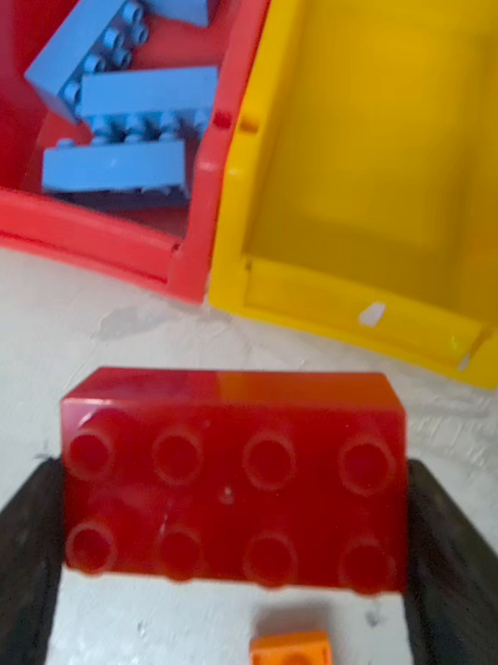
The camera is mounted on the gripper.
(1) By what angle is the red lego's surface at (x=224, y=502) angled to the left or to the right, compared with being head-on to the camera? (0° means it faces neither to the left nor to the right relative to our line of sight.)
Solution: To the left by 5 degrees.
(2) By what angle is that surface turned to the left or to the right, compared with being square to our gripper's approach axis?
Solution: To the left by 5 degrees.
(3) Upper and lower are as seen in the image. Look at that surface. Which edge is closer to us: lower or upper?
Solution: The upper edge.
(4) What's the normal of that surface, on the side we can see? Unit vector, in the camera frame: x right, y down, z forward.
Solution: (-0.03, 0.24, -0.97)
